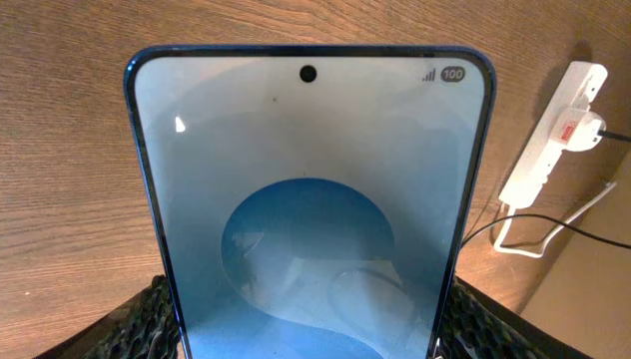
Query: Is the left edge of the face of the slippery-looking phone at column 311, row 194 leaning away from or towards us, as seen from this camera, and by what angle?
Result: away by 1 deg
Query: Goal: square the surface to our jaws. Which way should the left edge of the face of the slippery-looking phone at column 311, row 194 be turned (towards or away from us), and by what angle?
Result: turn it towards us by 1 deg
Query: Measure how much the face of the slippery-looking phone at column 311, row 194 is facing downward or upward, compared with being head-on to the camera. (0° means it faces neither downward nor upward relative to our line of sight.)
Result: down by 25 deg
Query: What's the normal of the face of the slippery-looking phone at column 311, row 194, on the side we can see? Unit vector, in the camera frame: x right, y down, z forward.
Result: (-0.01, 0.38, -0.92)
